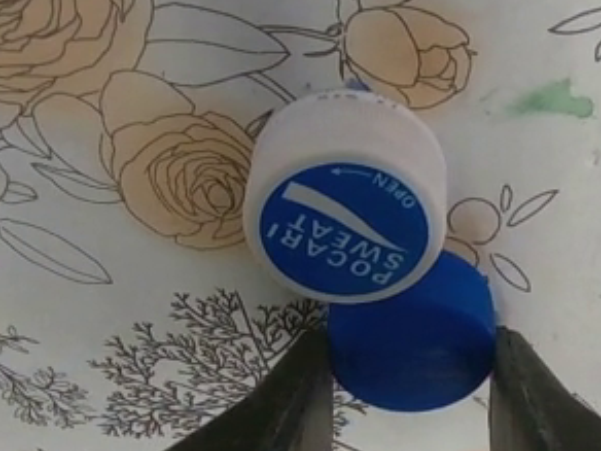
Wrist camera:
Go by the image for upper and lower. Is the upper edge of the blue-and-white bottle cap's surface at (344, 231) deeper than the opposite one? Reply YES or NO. NO
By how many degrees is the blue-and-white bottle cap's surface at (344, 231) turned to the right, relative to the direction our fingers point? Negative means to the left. 1
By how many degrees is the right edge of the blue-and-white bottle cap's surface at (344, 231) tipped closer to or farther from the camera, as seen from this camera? 4 deg closer to the camera
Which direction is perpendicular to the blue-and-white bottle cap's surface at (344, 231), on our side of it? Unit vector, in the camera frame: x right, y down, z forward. [-0.10, 0.61, -0.78]
